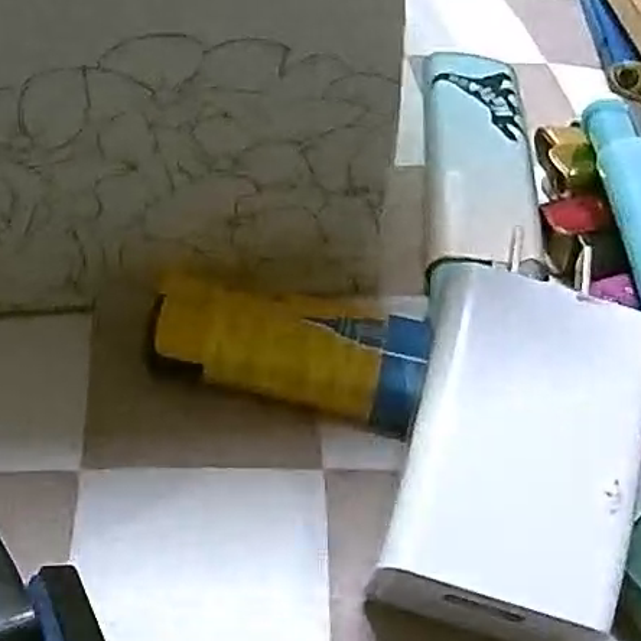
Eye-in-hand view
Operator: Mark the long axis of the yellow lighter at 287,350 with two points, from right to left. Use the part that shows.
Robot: 423,386 and 149,316
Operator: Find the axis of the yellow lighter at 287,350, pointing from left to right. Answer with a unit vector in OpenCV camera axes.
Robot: [0.97, 0.23, -0.04]
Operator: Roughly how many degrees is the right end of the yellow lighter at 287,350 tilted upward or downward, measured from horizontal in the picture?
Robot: 14° down
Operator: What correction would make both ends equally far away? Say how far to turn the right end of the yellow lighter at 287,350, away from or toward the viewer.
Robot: Turn it 4° away from the viewer
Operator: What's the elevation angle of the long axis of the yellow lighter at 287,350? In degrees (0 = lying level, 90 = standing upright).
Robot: 3°
